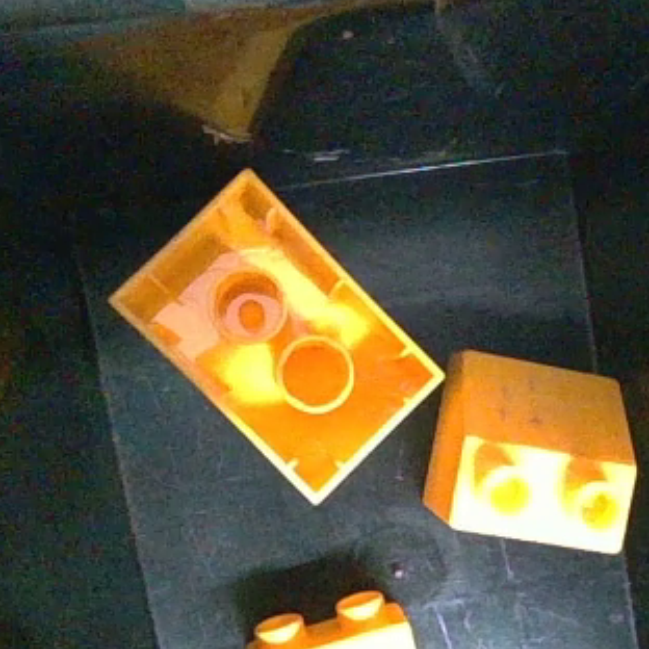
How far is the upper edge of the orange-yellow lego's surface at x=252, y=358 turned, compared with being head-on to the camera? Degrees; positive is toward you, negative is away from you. 3
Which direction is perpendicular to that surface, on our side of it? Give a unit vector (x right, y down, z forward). x=0.02, y=0.00, z=-1.00
